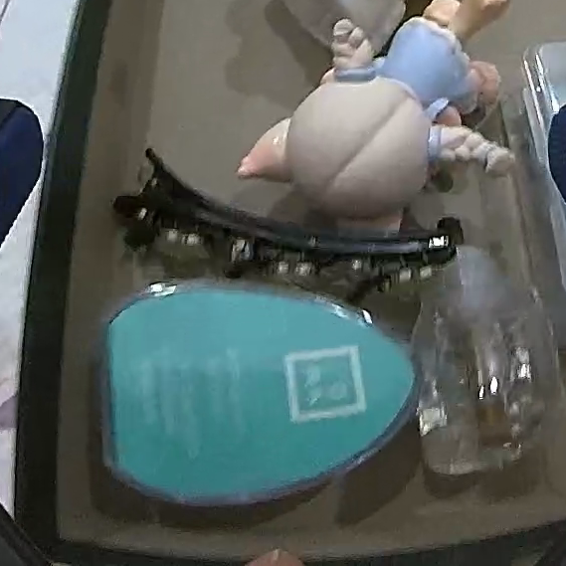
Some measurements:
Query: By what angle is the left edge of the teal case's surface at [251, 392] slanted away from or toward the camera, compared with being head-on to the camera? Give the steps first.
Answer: Normal (right, down, forward): (0.05, -0.19, -0.98)
Result: 0 deg
